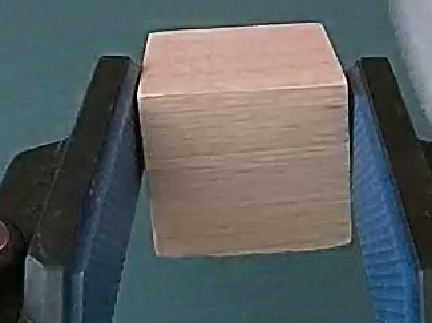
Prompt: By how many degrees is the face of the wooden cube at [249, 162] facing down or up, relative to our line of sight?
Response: Down by 32 degrees.

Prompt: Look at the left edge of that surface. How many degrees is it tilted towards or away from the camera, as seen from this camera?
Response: Towards by 3 degrees.

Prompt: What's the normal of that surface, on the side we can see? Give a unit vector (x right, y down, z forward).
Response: (0.00, 0.53, -0.85)

